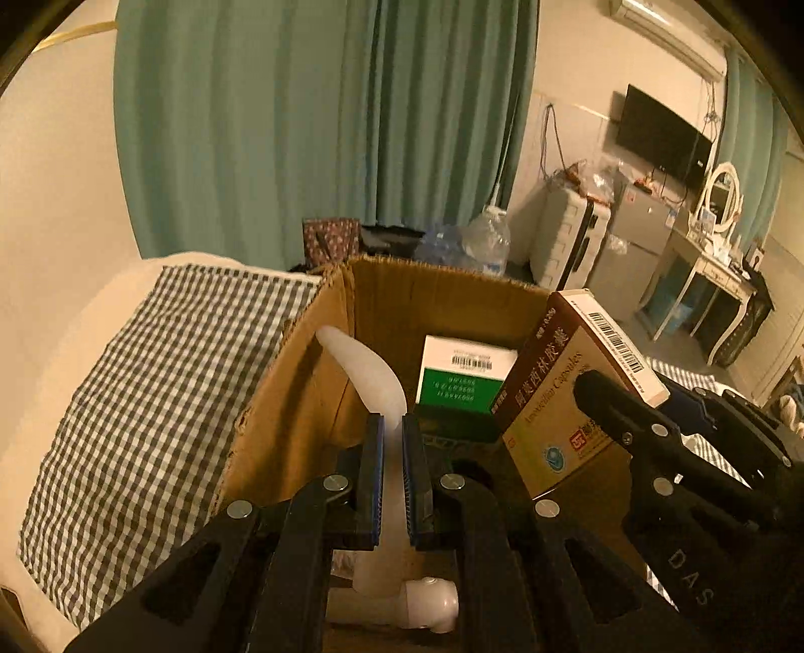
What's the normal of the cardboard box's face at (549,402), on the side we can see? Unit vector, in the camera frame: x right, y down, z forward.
[-0.93, 0.13, -0.34]
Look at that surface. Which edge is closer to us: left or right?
The right edge.
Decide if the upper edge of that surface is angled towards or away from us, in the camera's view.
Towards us.
